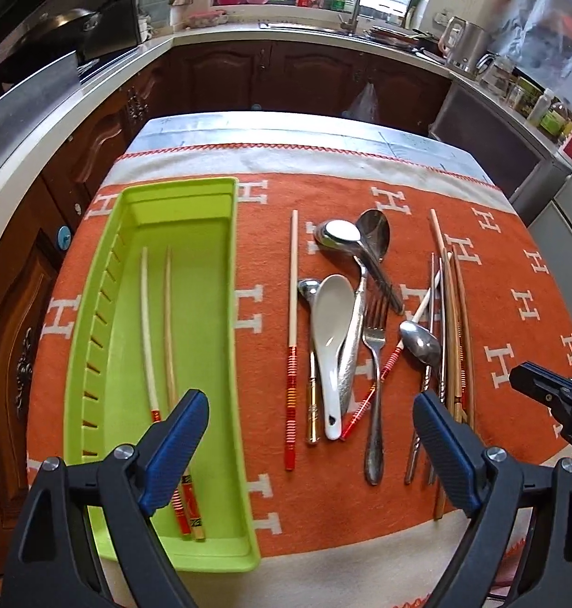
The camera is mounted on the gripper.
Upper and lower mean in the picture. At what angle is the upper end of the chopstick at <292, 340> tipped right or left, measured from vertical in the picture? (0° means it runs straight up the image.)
1° right
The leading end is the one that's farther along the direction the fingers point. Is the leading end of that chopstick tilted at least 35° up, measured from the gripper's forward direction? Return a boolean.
True
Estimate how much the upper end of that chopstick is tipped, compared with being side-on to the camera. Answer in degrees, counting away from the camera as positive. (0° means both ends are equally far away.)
29
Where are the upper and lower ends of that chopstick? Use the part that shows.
<295, 209> and <291, 470>
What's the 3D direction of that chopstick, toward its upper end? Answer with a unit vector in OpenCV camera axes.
x=0.03, y=-0.86, z=0.50
